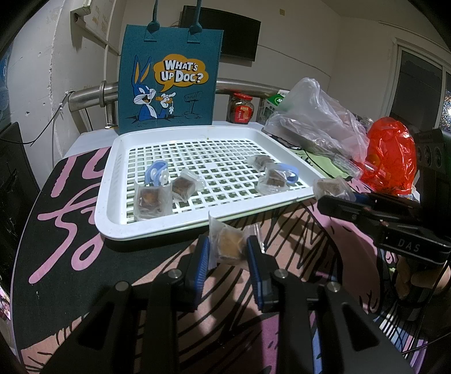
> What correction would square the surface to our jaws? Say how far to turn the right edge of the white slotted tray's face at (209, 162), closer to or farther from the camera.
Turn it 8 deg closer to the camera.
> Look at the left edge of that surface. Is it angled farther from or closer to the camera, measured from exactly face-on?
Closer.
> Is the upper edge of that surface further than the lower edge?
Yes.
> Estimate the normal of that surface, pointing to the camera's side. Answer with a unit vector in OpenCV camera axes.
[0.14, -0.80, -0.58]
